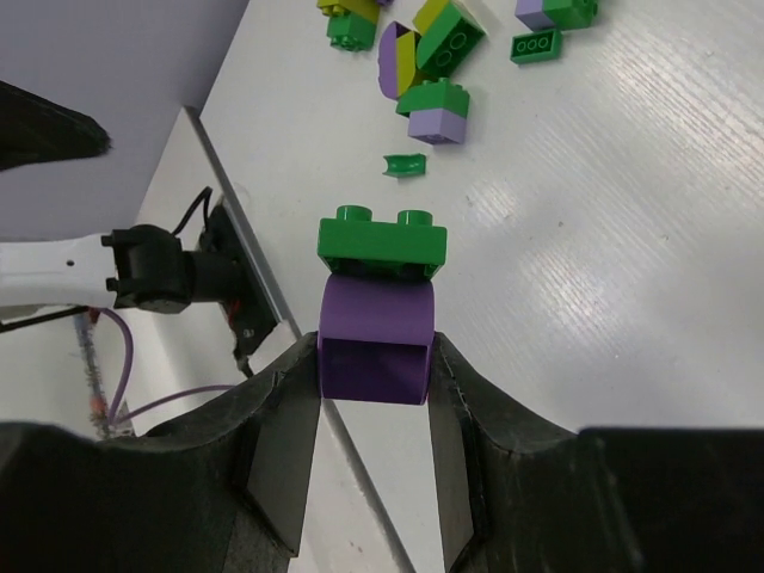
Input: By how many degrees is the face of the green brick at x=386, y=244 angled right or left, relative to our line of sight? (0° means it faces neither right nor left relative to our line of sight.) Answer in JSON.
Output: {"direction": "right", "degrees": 1}
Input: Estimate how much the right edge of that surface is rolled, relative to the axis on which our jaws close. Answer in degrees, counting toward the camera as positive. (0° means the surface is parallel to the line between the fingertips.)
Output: -2
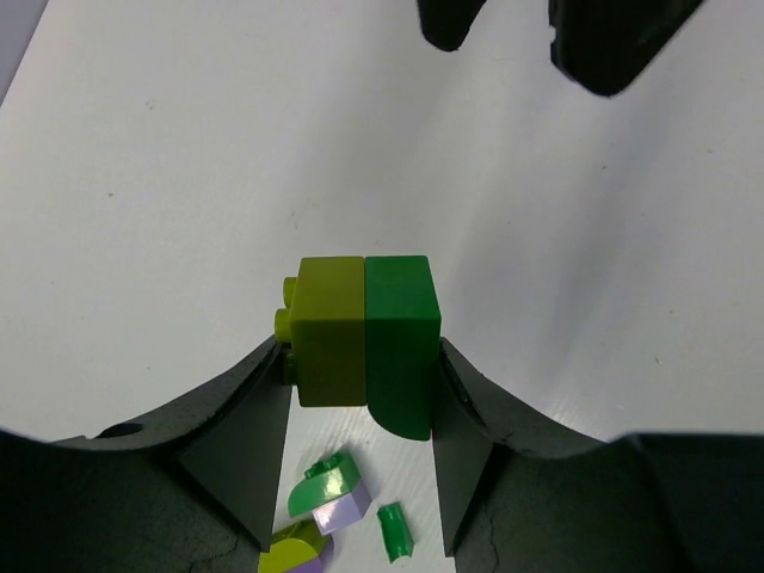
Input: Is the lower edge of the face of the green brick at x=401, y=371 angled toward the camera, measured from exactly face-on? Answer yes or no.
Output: No
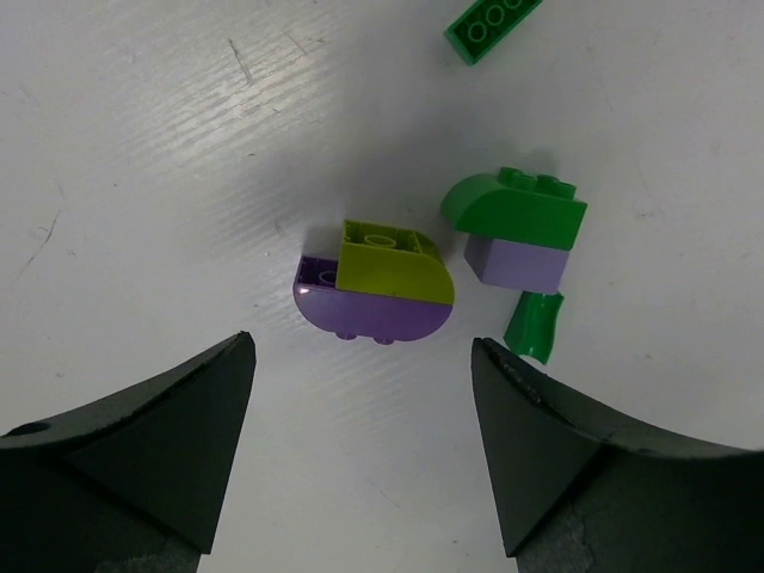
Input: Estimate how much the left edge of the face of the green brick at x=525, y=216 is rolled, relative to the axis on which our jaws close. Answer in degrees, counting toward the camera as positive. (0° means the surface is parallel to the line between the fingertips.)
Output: 3
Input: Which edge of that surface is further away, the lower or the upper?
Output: Lower
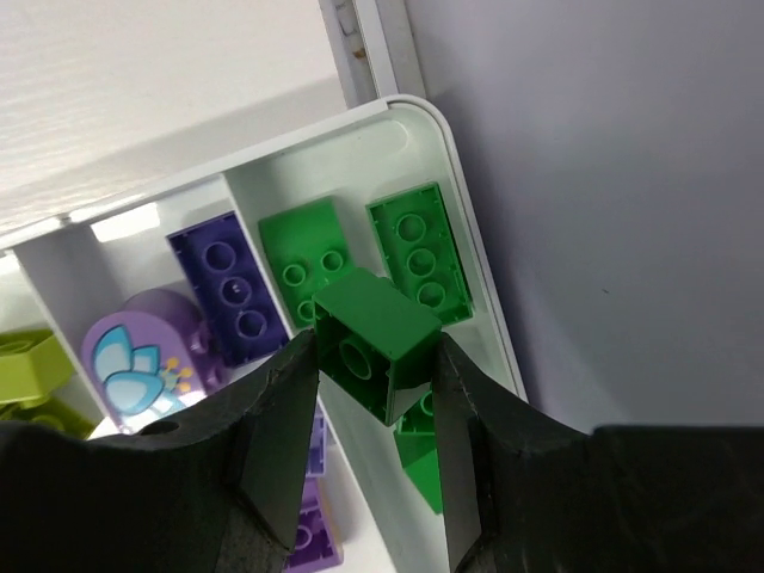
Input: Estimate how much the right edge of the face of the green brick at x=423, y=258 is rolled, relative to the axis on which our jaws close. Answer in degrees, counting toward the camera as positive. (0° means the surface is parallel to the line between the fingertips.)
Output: -5
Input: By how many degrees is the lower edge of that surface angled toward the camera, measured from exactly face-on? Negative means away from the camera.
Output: -12
